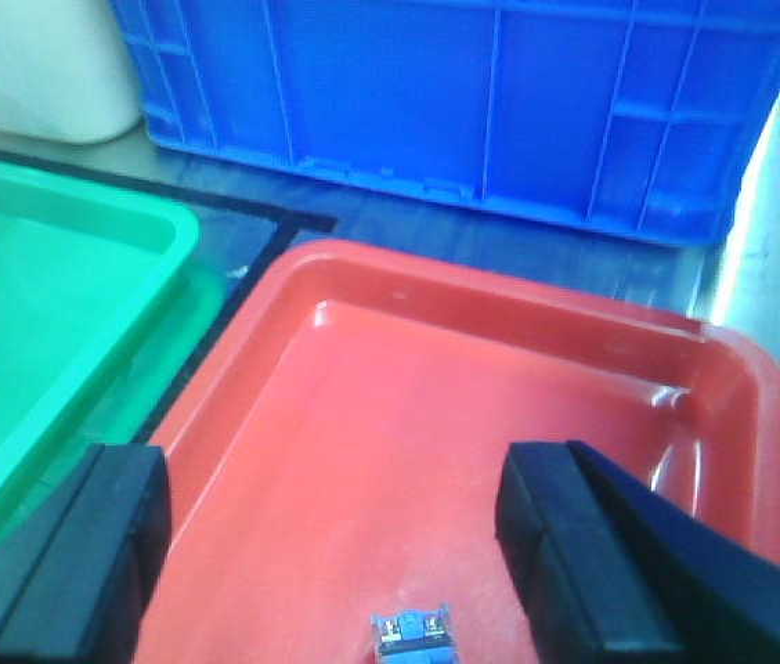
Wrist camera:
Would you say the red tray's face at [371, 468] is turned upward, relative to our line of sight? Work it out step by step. Normal (right, down, forward): (-0.04, -0.63, -0.77)
Result: Yes.
